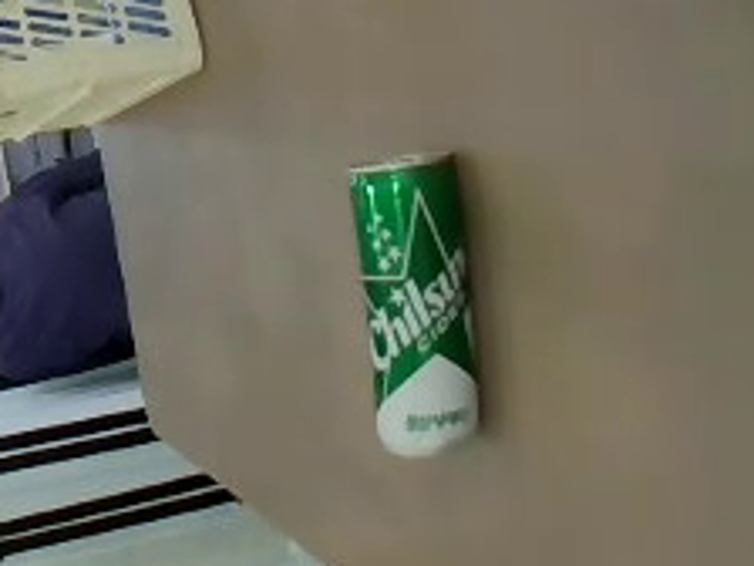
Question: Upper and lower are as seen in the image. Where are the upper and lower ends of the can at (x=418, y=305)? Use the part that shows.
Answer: (x=398, y=157) and (x=431, y=454)

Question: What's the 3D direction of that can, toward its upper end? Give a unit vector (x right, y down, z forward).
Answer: x=-0.12, y=-0.99, z=-0.11

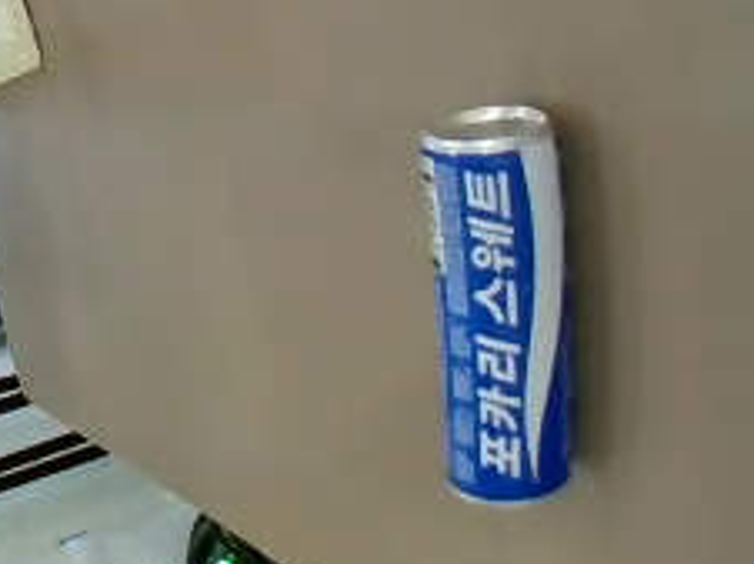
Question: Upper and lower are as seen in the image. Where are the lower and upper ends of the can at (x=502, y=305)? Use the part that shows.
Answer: (x=513, y=503) and (x=477, y=108)

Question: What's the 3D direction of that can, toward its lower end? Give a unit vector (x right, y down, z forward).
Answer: x=0.13, y=0.94, z=0.31

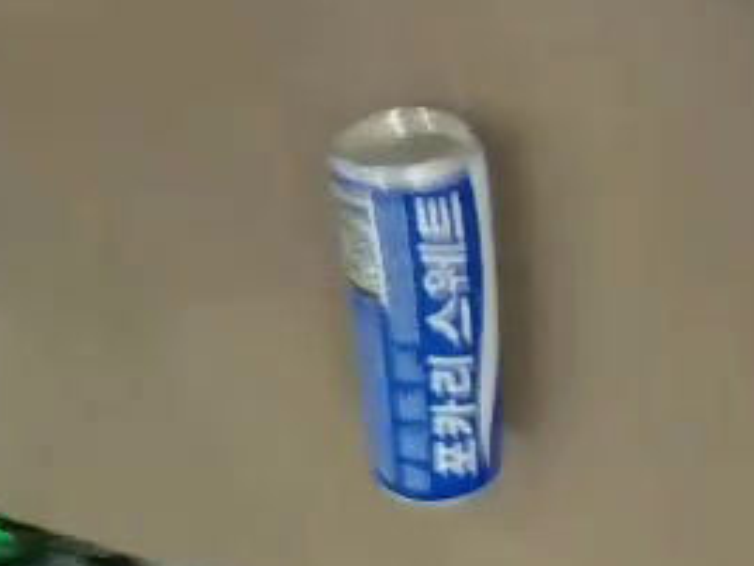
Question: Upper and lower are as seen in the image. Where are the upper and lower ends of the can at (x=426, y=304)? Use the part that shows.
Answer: (x=399, y=107) and (x=439, y=503)

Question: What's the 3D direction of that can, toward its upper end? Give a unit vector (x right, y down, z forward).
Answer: x=-0.11, y=-0.88, z=-0.46

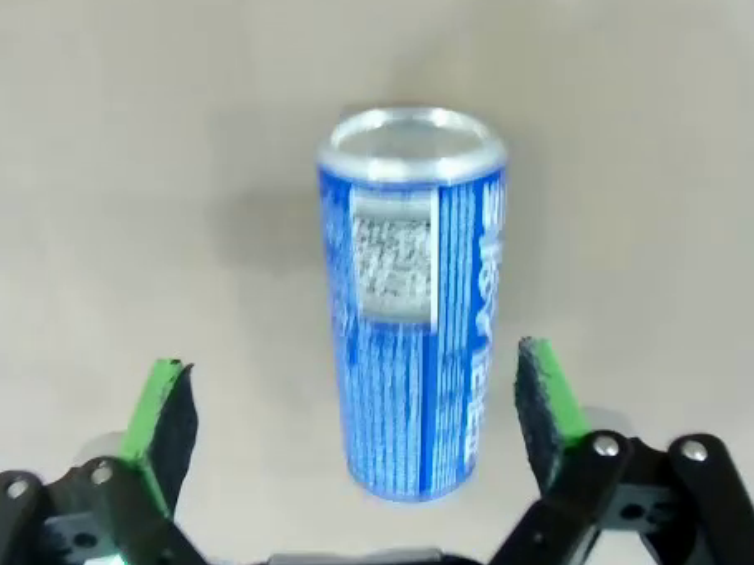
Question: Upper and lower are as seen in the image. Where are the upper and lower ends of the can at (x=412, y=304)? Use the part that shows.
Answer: (x=408, y=107) and (x=413, y=501)

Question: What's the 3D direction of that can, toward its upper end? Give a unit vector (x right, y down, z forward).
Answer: x=-0.04, y=-0.85, z=-0.53

